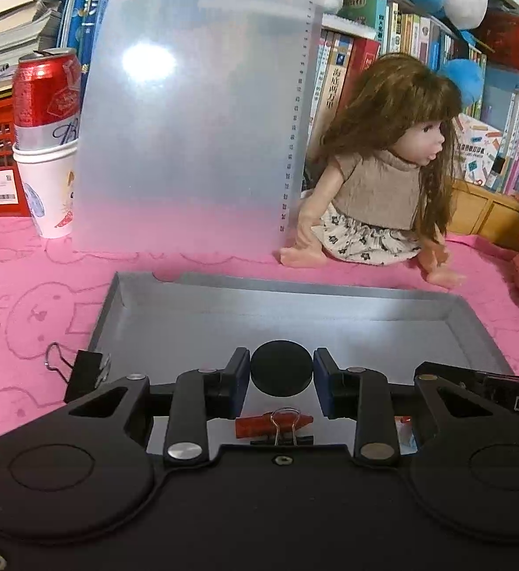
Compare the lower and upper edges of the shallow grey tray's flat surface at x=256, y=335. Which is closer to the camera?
The lower edge.
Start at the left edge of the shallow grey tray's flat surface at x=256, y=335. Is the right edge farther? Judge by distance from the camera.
Yes.
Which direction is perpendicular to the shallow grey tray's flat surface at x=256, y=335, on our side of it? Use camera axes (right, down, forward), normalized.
[0.18, -0.72, -0.67]
